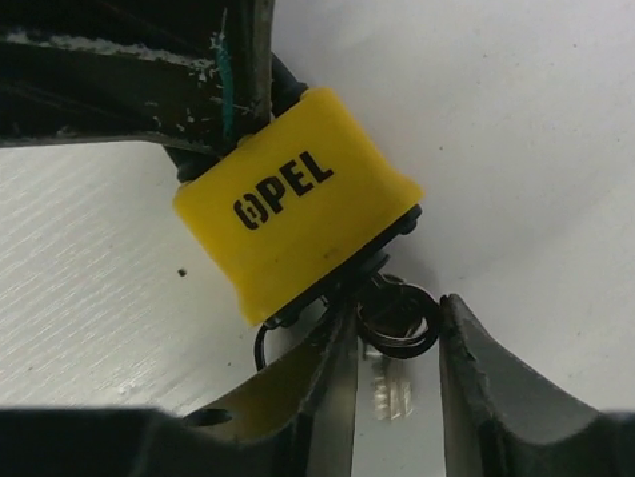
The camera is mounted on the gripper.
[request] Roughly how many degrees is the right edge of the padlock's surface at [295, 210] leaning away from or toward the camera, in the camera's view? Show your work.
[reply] Normal (right, down, forward): x=-0.04, y=-0.06, z=-1.00
Result: 5 degrees toward the camera
